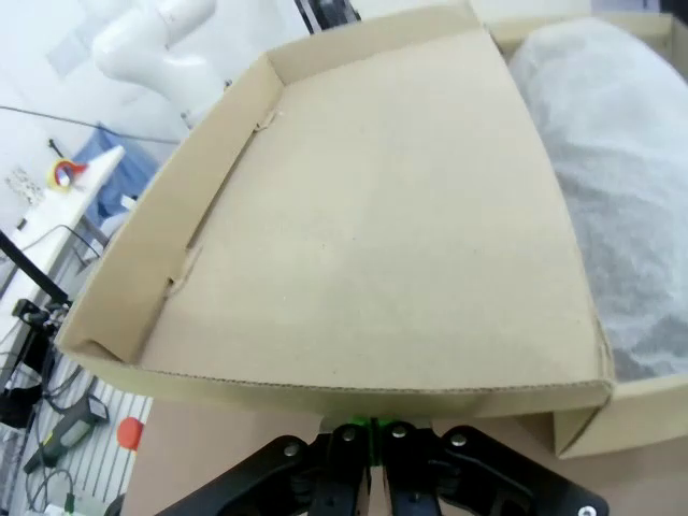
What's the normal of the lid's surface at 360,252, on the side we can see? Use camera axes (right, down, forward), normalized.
x=-0.35, y=-0.65, z=-0.68
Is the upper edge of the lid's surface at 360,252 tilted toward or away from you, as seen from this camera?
Away
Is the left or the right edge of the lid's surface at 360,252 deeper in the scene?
Left
